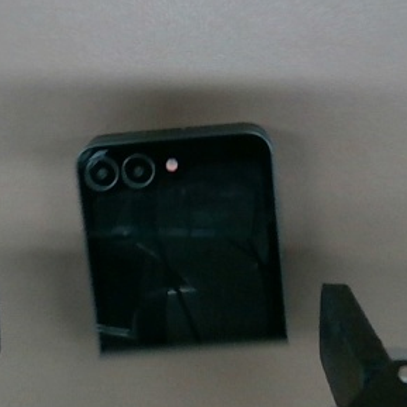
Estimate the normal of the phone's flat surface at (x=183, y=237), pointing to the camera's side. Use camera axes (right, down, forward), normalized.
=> [-0.02, 0.34, -0.94]
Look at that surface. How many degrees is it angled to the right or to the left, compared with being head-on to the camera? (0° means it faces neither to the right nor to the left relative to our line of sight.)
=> To the left by 3°.
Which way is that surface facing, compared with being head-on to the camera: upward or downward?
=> Downward.
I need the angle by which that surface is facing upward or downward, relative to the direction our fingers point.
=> Downward by 3°.
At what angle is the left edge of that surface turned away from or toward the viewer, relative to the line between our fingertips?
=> Away from the viewer by 2°.
